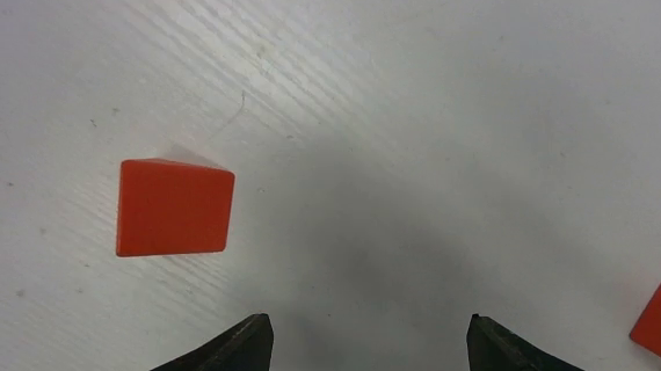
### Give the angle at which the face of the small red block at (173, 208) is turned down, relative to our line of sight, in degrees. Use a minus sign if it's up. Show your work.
Normal (right, down, forward): [0.60, 0.19, -0.77]
Result: 14

